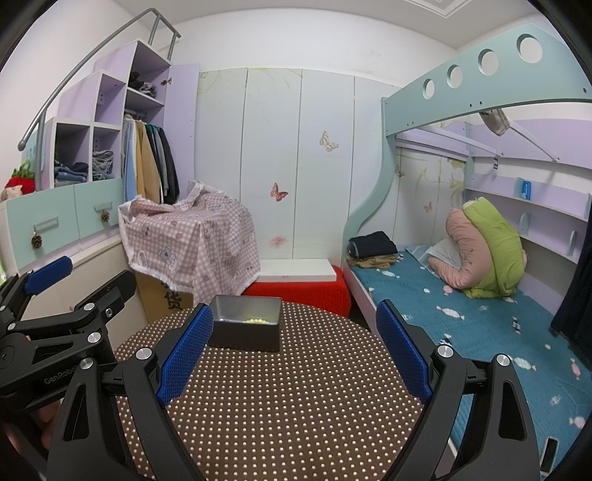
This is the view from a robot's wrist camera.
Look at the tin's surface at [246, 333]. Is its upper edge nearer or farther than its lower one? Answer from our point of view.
nearer
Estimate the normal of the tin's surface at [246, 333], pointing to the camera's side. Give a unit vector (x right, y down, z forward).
[0.00, 0.28, -0.96]
